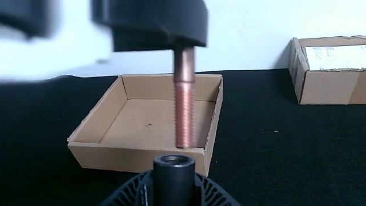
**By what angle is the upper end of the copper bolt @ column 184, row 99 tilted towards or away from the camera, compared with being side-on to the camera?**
6 degrees towards the camera.

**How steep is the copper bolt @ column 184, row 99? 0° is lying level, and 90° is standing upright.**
63 degrees.

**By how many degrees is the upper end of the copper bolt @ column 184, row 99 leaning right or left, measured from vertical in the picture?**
1 degree left.

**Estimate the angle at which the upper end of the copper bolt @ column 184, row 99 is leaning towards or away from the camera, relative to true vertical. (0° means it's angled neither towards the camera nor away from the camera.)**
27 degrees away from the camera.

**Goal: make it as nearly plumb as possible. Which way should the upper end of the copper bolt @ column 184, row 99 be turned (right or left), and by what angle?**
Turn it 7 degrees left.

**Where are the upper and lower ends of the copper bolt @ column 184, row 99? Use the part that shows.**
column 182, row 46 and column 185, row 148

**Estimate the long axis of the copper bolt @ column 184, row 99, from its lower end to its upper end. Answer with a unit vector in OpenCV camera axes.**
(-0.02, -0.99, -0.12)

